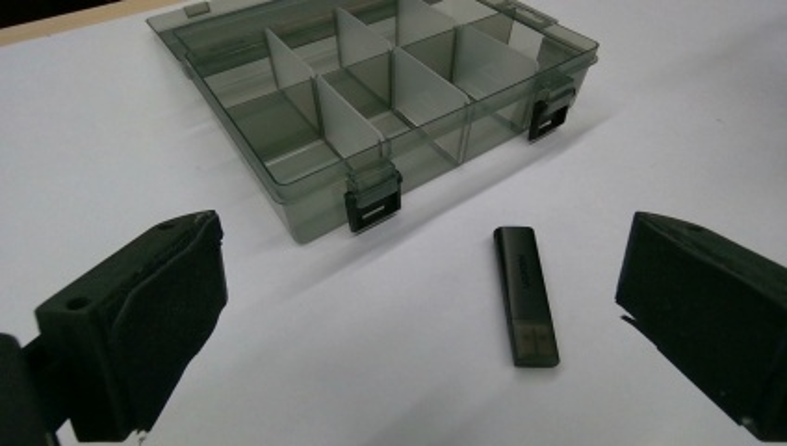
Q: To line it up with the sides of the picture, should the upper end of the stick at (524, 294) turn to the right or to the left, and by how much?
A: Turn it 11° right.
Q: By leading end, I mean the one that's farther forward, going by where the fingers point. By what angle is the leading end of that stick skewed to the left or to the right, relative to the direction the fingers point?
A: 1° right.
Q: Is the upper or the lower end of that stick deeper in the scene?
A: Upper.
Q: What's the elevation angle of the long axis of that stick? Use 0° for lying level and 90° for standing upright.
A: 3°.
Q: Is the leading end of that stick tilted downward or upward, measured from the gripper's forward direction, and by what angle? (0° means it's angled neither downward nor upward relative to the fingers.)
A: 36° up.
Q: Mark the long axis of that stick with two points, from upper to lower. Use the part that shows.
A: (511, 225) and (537, 368)
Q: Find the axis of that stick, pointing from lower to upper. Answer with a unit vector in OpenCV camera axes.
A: [0.01, -0.81, 0.59]
